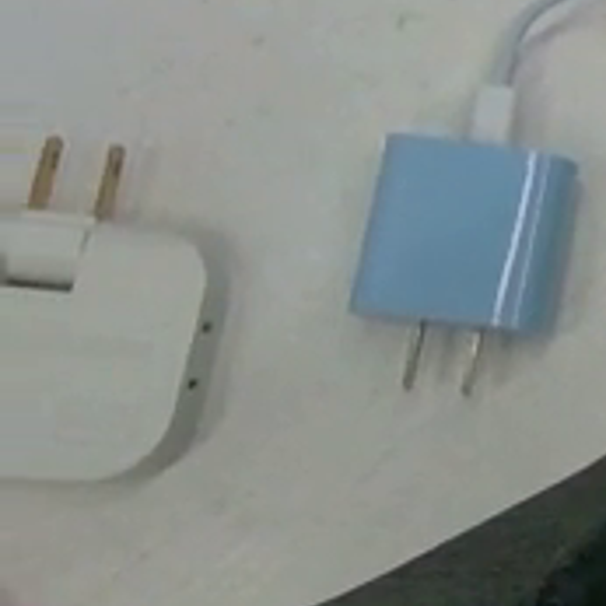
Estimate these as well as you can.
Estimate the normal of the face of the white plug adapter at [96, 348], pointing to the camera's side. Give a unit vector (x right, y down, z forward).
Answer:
x=-0.24, y=-0.12, z=-0.96
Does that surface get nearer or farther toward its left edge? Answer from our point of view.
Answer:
farther
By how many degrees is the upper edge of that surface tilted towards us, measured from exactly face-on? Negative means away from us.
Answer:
-6
